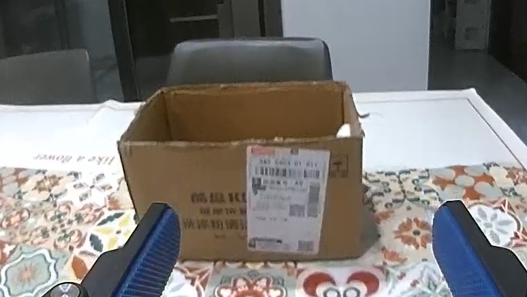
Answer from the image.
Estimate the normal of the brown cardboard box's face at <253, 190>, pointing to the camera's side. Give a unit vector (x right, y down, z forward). [-0.09, 0.49, -0.87]
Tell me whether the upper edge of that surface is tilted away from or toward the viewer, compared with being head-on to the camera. Toward the viewer.
